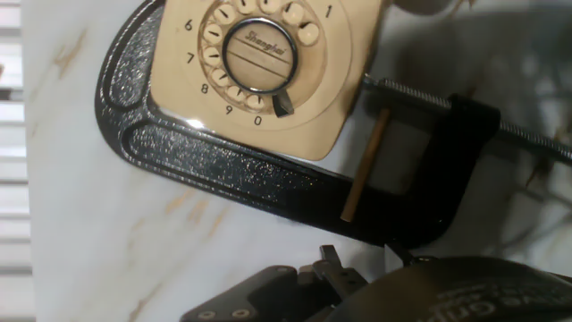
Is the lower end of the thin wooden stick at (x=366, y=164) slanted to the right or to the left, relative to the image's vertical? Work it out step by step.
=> Ends: lower (x=345, y=220); upper (x=387, y=108)
Result: left
